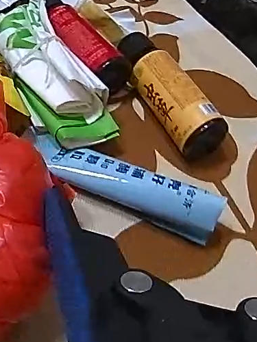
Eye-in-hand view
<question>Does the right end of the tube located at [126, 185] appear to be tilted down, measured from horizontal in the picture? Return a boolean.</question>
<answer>true</answer>
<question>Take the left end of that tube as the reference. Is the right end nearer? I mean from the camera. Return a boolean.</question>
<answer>true</answer>
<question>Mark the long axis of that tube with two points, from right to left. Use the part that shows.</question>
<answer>[219, 220] and [32, 148]</answer>
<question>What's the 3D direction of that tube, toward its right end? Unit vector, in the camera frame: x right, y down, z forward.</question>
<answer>[0.92, 0.35, -0.15]</answer>
